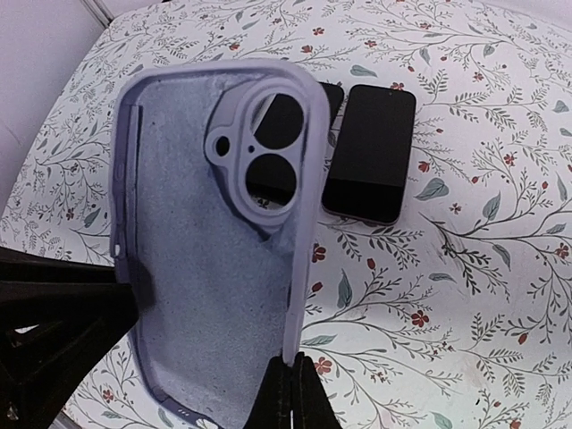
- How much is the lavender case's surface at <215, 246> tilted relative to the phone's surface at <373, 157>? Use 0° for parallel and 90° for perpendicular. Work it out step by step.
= Normal (right, down, forward): x=-0.34, y=0.19, z=-0.92
Other normal: x=-0.22, y=-0.31, z=-0.92
Result: 30°
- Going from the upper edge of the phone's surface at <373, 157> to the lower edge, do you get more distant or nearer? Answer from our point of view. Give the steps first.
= Normal (right, down, forward): x=-0.22, y=-0.31, z=-0.92
Result: nearer
